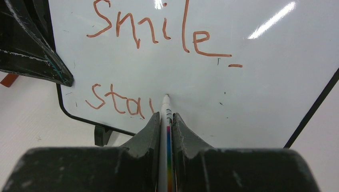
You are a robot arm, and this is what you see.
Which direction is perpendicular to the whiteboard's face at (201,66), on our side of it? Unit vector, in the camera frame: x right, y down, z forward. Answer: [-0.21, 0.44, -0.87]
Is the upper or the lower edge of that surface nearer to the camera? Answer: upper
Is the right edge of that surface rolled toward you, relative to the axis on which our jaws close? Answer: yes
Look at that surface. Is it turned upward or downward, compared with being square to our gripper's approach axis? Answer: up
